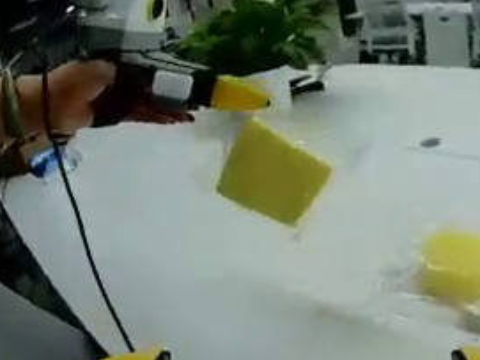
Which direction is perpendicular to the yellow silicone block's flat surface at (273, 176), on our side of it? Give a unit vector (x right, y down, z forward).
x=-0.21, y=0.25, z=-0.94

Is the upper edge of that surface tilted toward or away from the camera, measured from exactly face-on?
Toward

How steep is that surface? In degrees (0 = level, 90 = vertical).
76 degrees

